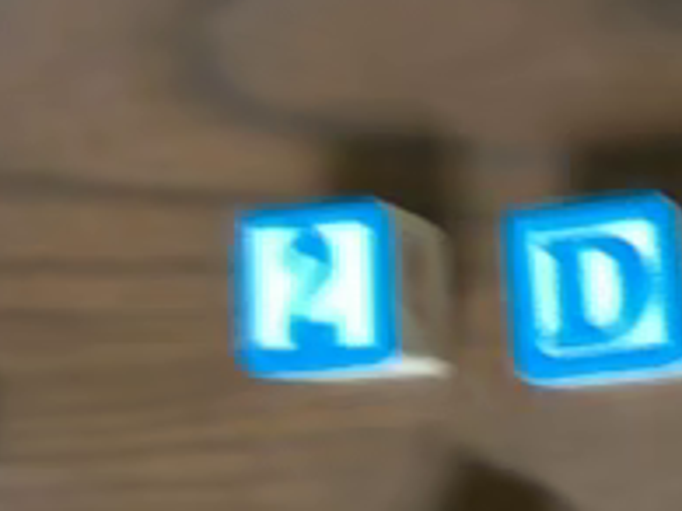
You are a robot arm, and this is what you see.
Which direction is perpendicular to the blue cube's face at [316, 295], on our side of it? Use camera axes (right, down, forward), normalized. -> x=-0.45, y=-0.14, z=-0.88
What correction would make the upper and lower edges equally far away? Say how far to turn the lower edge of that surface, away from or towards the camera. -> Turn it 7° away from the camera
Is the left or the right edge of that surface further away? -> The left edge
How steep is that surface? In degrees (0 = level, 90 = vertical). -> 2°
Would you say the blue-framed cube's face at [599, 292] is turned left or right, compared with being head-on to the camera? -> Left
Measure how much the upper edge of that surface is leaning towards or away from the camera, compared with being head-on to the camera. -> 7° away from the camera
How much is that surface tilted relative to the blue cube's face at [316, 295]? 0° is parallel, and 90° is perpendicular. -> 1°
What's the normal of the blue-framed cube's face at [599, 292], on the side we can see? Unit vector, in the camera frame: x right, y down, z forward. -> x=-0.44, y=-0.14, z=-0.89
